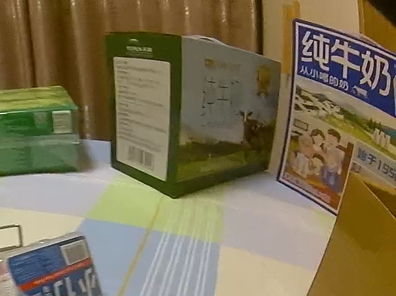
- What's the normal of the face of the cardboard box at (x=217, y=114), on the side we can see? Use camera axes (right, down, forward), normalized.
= x=0.78, y=0.27, z=-0.56
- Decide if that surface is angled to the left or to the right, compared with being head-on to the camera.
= right
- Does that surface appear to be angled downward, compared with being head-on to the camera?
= yes
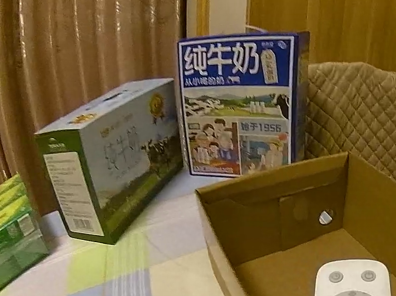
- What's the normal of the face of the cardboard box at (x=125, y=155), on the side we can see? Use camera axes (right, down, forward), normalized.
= x=0.88, y=0.04, z=-0.47
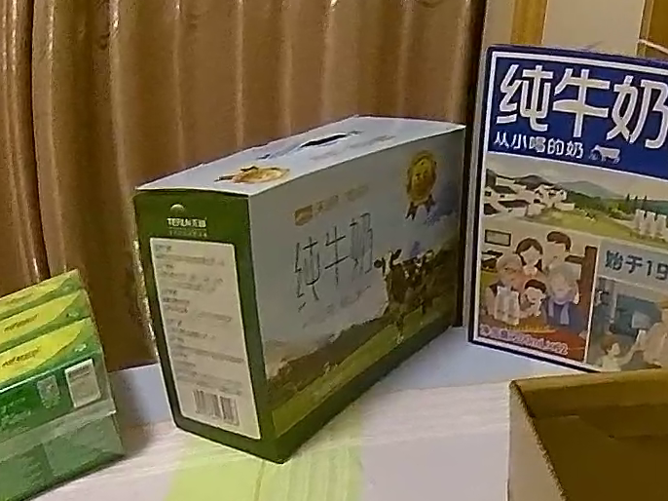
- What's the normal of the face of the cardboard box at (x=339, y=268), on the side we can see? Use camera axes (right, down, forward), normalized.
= x=0.78, y=0.14, z=-0.61
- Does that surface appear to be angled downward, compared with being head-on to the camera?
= yes
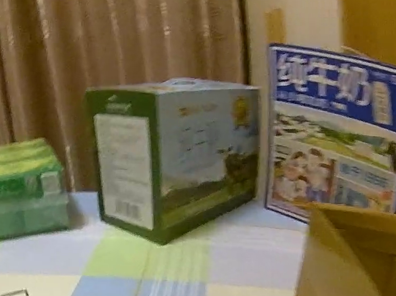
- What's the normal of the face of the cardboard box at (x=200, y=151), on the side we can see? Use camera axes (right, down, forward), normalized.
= x=0.81, y=0.14, z=-0.56
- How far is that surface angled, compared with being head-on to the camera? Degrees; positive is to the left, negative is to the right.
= -56
